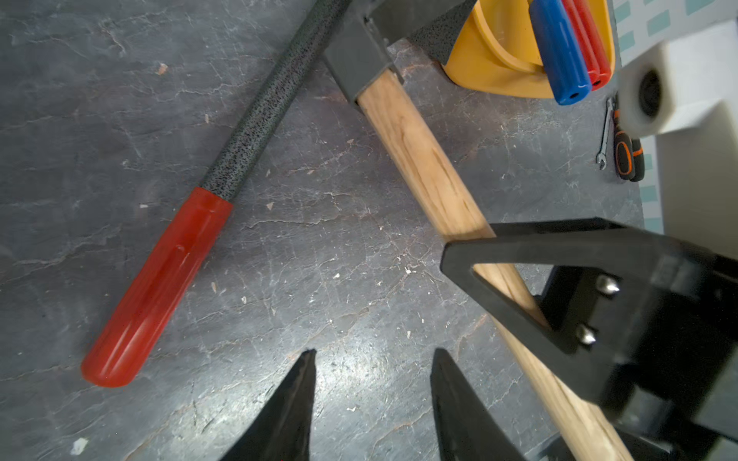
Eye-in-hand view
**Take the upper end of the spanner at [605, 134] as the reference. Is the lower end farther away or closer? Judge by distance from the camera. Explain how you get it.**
Ends: lower [599, 169]; upper [612, 96]
Axis, upper to lower (right, down, forward): [-0.40, 0.88, -0.26]
Result: Closer

